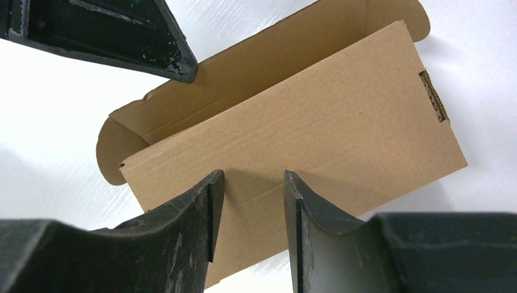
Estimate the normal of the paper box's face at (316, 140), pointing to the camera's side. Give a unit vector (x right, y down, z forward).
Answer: [-0.06, 0.09, -0.99]
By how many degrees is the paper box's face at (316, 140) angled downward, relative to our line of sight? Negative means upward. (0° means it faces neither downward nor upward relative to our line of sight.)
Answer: 4
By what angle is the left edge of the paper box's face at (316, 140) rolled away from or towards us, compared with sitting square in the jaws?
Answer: 2 deg away.
